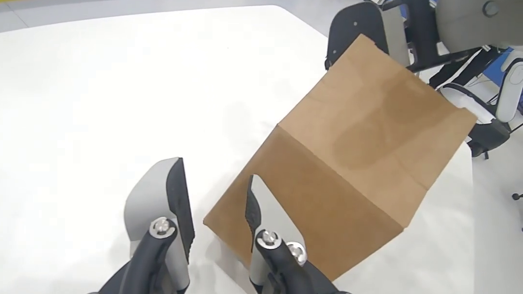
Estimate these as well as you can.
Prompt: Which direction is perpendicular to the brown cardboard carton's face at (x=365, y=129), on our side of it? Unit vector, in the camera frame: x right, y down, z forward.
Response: (0.08, -0.33, -0.94)

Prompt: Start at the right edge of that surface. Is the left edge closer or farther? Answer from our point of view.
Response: closer

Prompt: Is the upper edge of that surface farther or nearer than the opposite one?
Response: farther

